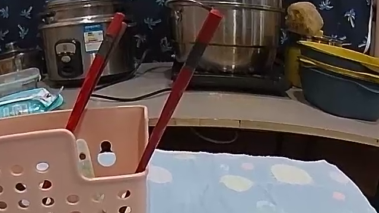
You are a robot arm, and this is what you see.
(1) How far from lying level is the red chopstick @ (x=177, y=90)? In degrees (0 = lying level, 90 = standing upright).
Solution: 63°
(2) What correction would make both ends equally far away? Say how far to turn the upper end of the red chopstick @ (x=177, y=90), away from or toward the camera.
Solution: turn it 30° away from the camera
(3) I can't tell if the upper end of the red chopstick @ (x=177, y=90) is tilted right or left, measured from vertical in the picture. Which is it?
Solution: right
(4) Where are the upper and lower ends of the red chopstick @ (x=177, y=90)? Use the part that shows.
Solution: (x=217, y=10) and (x=138, y=173)
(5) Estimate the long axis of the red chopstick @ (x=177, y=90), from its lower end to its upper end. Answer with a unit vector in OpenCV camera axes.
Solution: x=0.40, y=-0.78, z=-0.49
